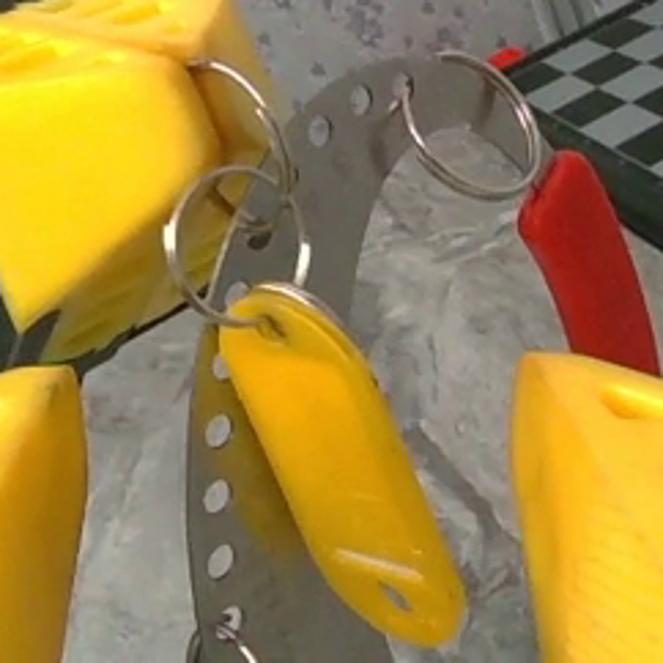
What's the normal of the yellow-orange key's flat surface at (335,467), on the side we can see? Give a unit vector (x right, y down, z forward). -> (-0.56, 0.37, -0.74)
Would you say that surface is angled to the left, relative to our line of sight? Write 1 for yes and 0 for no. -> 1
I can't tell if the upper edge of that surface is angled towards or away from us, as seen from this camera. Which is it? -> Towards.
